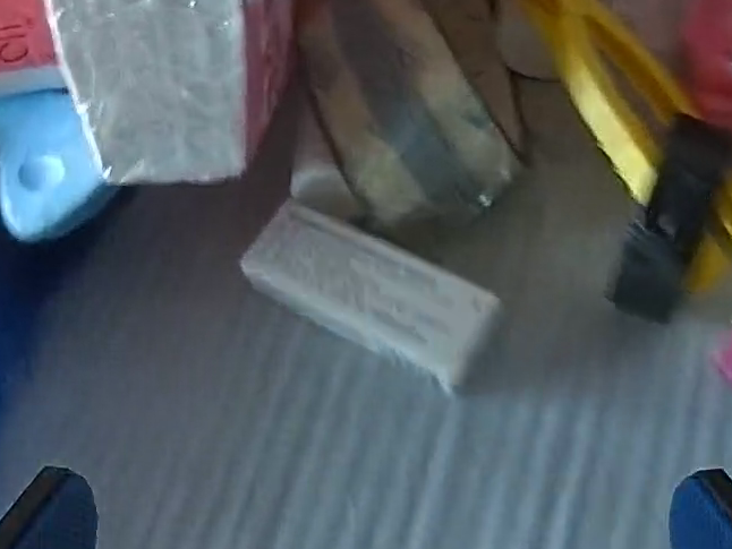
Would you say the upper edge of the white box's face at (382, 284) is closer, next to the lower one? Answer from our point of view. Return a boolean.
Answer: false
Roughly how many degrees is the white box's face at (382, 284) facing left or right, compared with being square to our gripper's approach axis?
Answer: 15 deg left
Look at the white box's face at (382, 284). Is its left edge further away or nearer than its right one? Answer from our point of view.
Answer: further away
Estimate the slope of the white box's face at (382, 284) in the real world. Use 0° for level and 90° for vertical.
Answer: 6 deg
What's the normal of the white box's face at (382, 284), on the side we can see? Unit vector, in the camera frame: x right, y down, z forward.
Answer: x=-0.22, y=-0.37, z=-0.90
